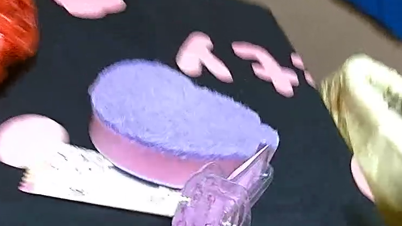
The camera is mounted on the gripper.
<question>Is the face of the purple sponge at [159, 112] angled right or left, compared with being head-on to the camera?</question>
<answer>Right.</answer>
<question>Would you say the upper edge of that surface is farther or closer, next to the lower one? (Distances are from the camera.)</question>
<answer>Farther.</answer>
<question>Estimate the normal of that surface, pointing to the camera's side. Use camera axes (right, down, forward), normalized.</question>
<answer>x=0.23, y=-0.71, z=-0.66</answer>
